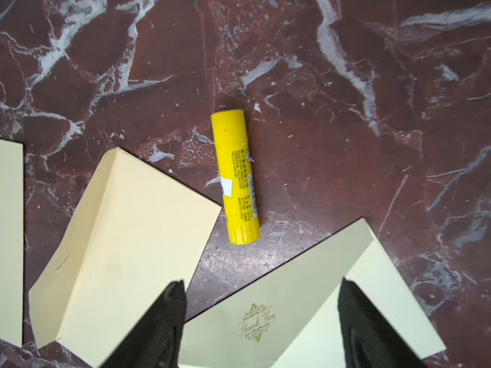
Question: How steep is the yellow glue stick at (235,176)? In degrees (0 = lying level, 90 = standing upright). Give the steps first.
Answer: Ends: upper (226,110); lower (245,244)
Axis, lower to upper (right, down, forward): x=-0.15, y=-0.97, z=-0.18
Up: x=-0.26, y=0.23, z=-0.94
Result: 1°

